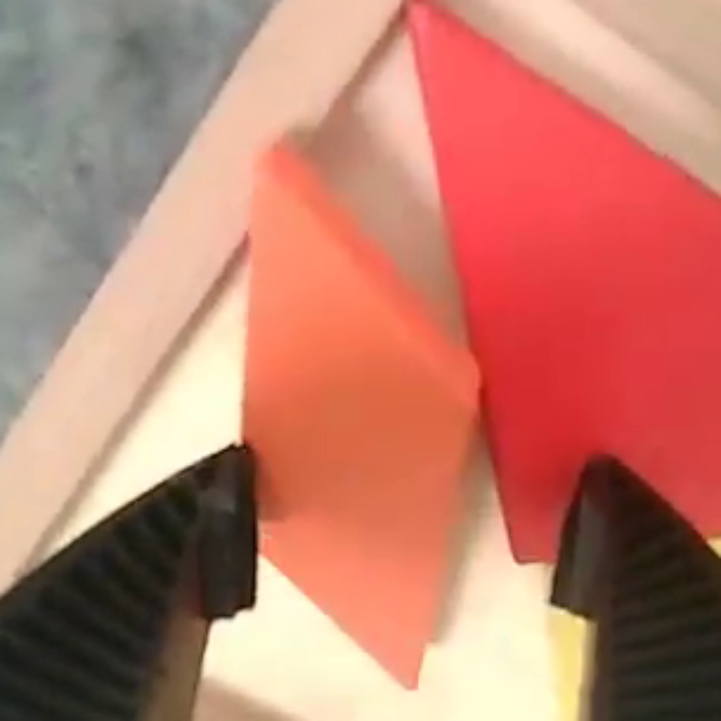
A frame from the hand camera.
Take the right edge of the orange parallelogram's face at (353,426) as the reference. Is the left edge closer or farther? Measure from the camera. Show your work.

Normal (right, down, forward): [-0.34, 0.59, -0.73]
Result: Farther

